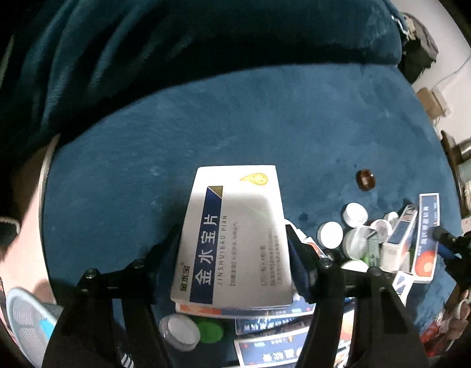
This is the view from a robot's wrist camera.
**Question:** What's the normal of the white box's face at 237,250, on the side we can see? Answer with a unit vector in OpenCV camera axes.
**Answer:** [-0.06, -0.71, -0.70]

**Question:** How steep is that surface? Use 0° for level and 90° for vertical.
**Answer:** 29°

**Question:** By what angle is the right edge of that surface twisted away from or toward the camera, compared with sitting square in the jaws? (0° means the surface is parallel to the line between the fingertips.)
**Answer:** Toward by 4°

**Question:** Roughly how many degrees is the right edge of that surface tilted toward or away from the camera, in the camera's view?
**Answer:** Toward by 3°

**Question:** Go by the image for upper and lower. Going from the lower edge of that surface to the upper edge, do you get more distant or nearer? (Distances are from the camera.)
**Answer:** More distant

